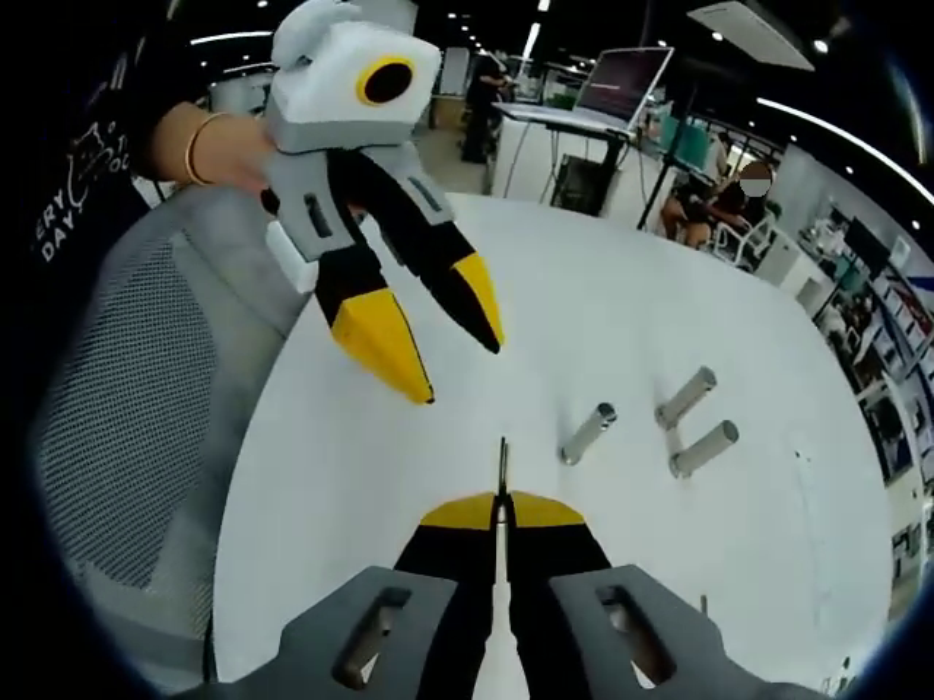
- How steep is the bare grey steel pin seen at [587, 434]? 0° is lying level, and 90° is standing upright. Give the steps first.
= Ends: upper [612, 406]; lower [562, 461]
Axis, lower to upper (right, down, forward): x=0.09, y=-0.66, z=-0.75
Up: x=0.10, y=-0.65, z=-0.75
Result: 90 degrees.
